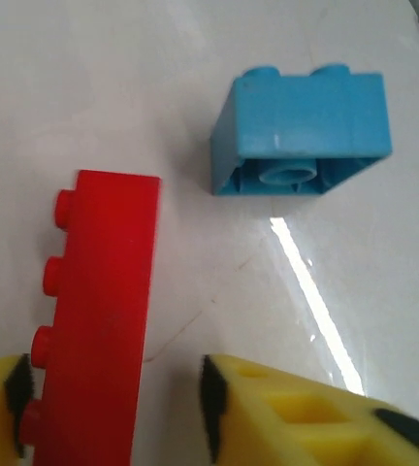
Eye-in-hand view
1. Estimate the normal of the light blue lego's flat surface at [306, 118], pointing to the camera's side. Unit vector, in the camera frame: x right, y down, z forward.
[0.17, -0.18, -0.97]
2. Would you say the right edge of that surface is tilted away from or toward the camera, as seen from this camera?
Away
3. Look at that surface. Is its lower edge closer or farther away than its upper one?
Closer
